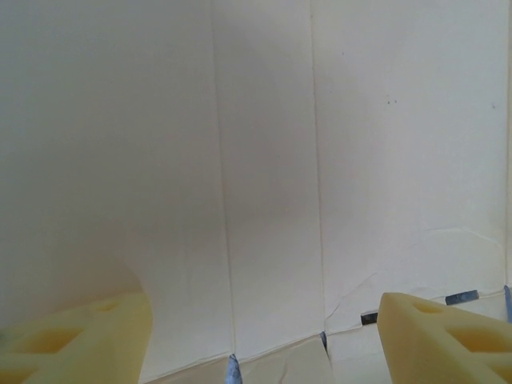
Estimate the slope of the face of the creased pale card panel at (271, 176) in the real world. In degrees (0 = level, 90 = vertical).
0°.
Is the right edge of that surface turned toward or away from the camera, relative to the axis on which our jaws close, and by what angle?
28° away from the camera.
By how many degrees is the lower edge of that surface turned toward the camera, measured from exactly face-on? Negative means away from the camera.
-1
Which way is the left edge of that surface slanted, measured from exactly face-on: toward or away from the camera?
Toward the camera.
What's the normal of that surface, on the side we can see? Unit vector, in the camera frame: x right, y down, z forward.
[0.44, 0.05, -0.90]
